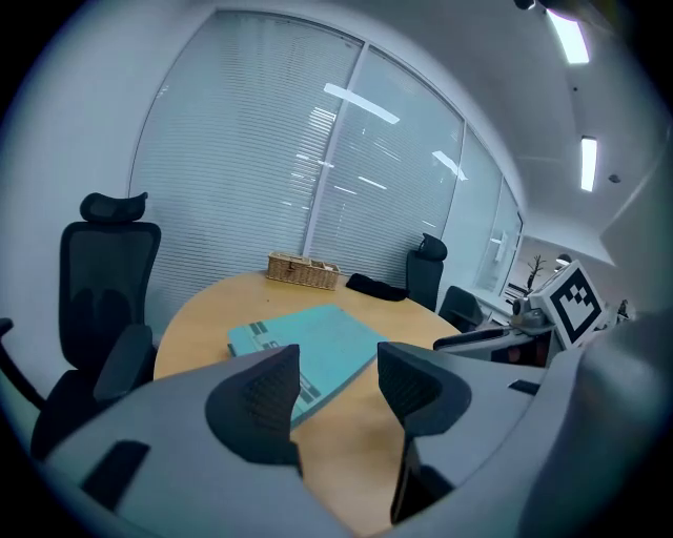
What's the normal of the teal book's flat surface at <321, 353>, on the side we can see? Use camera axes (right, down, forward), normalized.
x=0.24, y=-0.94, z=-0.25
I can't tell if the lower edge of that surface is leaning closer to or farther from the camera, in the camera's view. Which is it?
closer
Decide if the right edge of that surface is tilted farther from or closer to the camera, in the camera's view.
farther
